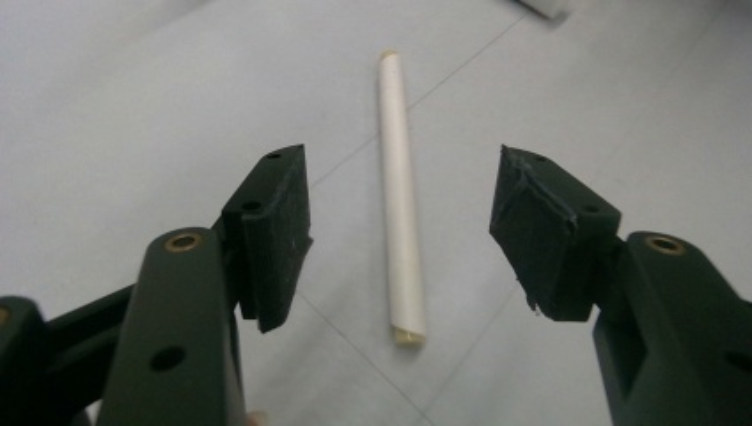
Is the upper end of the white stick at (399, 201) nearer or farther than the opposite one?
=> Farther.
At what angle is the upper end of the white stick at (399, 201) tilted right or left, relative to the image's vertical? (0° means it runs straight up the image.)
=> 5 degrees left.
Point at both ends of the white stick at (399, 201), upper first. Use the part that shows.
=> (387, 53) and (411, 347)
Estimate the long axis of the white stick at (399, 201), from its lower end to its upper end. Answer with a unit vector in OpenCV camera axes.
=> [-0.04, -0.88, 0.47]
